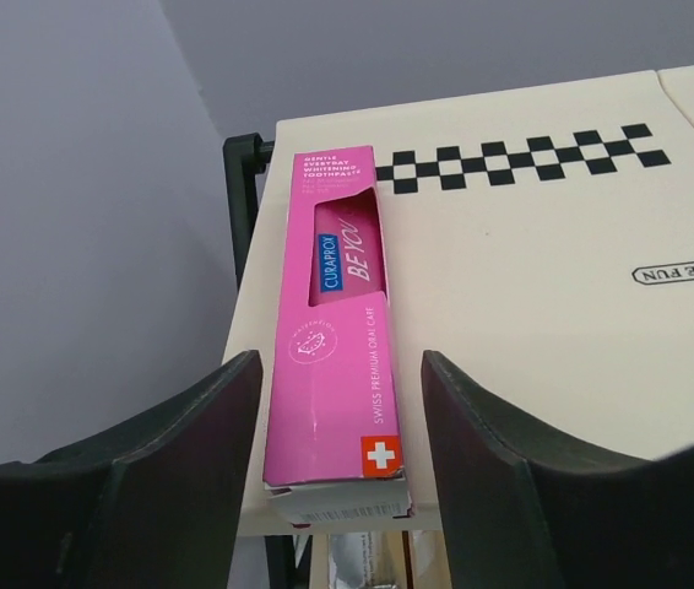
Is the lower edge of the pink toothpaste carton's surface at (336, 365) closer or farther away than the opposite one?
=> closer
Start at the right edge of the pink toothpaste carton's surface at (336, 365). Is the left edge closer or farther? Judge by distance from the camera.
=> farther
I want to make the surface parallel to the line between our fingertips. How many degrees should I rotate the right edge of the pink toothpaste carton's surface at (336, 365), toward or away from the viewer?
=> turn it 6° away from the viewer
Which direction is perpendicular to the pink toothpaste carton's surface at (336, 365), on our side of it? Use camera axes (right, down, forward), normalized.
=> x=-0.12, y=-0.69, z=-0.72
